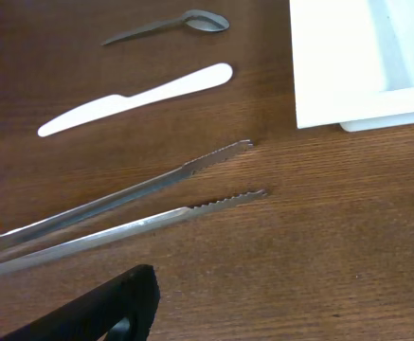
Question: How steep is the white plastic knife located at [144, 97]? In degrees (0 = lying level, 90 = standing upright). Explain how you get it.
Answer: Ends: left [34, 128]; right [233, 72]
Axis, right to left (right, down, forward): [-0.91, 0.25, 0.34]
Up: [-0.42, -0.45, -0.79]
Result: 0°

